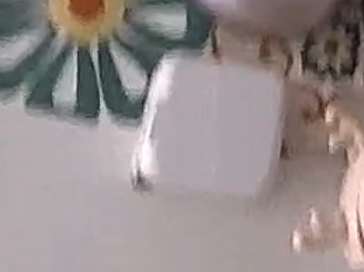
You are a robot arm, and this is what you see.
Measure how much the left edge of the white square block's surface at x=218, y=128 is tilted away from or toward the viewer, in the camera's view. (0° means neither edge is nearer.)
11 degrees toward the viewer.

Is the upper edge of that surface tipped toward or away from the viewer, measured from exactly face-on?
Away from the viewer.

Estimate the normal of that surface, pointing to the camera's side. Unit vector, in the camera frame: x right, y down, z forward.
(0.15, -0.13, -0.98)

